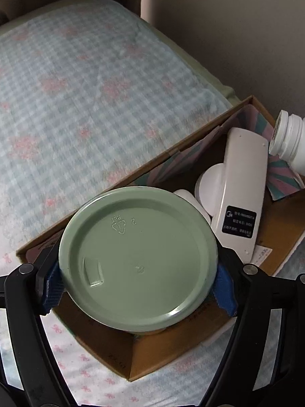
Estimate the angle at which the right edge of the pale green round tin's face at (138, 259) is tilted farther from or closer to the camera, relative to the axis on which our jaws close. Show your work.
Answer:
Normal (right, down, forward): (0.10, 0.02, -0.99)
Line between the fingertips: (1.00, 0.00, 0.08)
Result: farther by 1°
